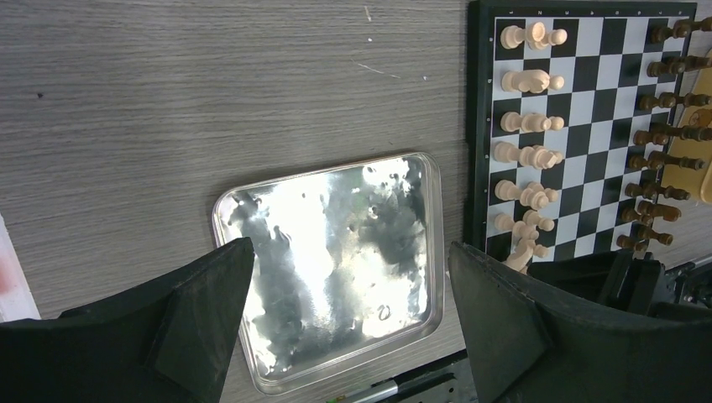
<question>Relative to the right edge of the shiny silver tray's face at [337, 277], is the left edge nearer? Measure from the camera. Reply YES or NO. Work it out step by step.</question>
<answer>Normal (right, down, forward): [0.39, 0.26, -0.89]
Result: YES</answer>
